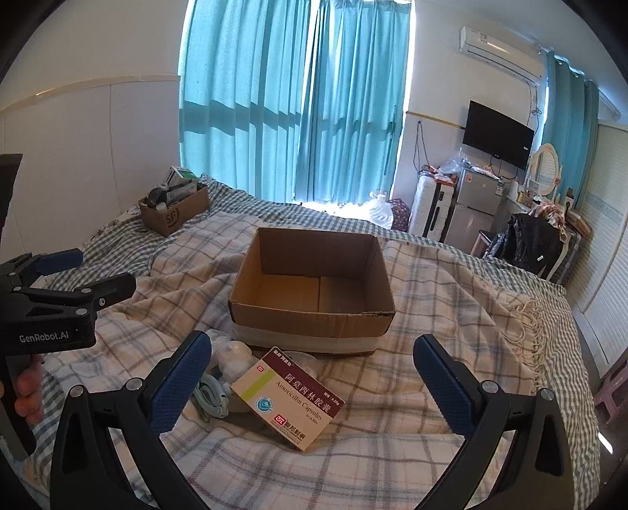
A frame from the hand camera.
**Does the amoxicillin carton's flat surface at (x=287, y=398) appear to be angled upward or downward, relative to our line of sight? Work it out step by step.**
Normal (right, down, forward): [0.16, -0.68, -0.71]
Result: Upward

